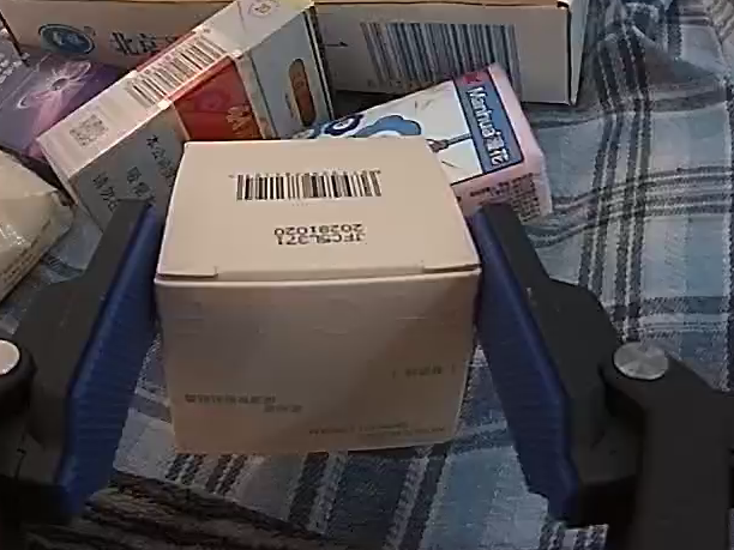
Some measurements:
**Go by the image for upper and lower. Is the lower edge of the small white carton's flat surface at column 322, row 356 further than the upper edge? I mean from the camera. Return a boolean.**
true

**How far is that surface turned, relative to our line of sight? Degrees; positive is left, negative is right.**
-2

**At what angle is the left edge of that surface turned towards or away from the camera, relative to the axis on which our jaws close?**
0 deg

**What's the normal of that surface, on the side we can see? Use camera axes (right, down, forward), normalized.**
x=0.08, y=0.53, z=-0.85

